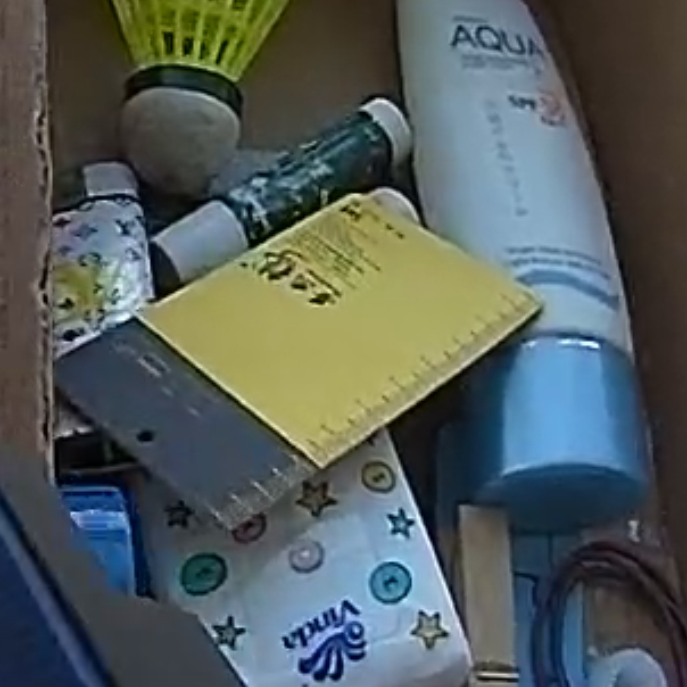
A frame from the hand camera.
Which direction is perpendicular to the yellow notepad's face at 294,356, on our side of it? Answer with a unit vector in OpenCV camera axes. (0.21, -0.76, -0.62)
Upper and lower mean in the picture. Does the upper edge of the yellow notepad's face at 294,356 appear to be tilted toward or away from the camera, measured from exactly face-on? away
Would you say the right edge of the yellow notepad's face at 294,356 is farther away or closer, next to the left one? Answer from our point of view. farther away
